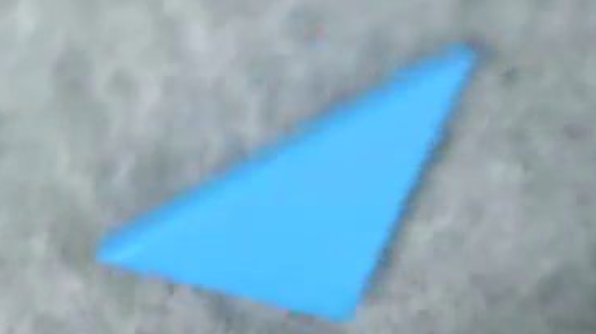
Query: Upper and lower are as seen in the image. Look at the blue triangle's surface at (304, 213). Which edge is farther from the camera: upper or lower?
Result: lower
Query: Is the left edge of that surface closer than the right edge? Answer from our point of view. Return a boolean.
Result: true
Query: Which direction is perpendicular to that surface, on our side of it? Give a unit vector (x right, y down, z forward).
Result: x=0.13, y=0.25, z=-0.96
